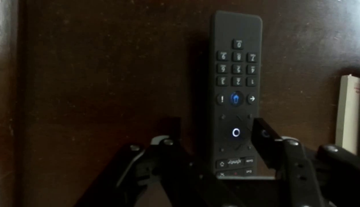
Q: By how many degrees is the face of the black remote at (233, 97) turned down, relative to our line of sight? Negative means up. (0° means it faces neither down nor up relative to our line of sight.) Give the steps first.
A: Normal (right, down, forward): (0.32, 0.04, -0.95)
Result: 1
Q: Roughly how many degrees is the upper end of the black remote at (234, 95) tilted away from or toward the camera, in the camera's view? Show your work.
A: Ends: upper (236, 9); lower (231, 178)
Axis, lower to upper (right, down, forward): (0.02, -1.00, -0.04)
Result: 0°
